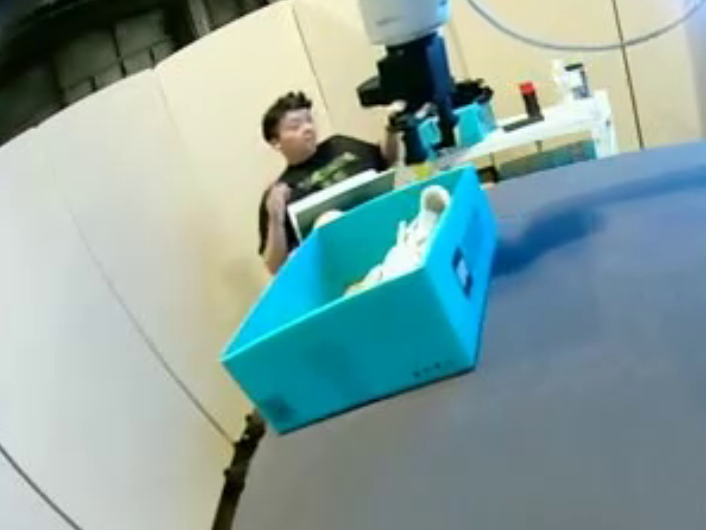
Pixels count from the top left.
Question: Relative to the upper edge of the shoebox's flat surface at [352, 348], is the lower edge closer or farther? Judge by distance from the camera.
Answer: Farther

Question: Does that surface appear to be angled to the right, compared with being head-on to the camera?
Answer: Nope

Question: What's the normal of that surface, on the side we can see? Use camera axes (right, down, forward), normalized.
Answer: [-0.27, 0.48, -0.83]

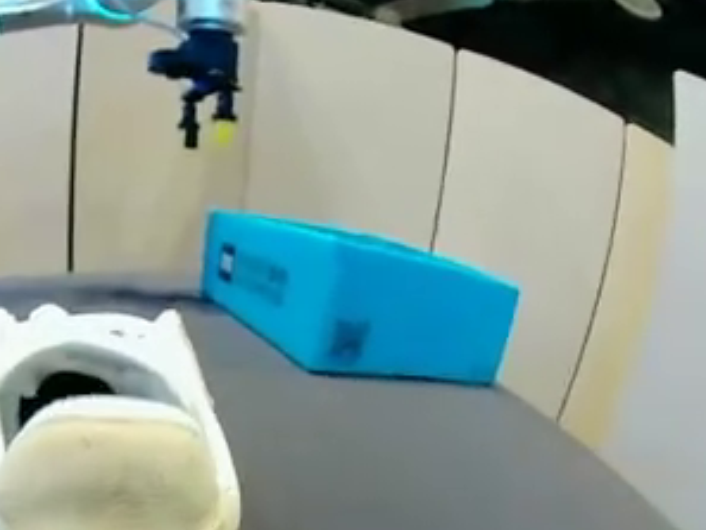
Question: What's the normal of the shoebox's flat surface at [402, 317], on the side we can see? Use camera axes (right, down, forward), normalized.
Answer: [0.55, 0.19, -0.81]

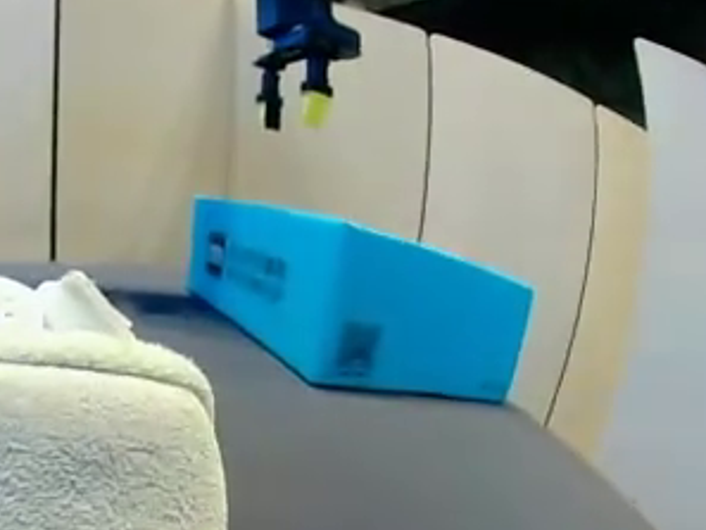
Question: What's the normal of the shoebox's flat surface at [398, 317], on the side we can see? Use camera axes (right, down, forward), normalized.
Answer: [0.58, 0.18, -0.80]

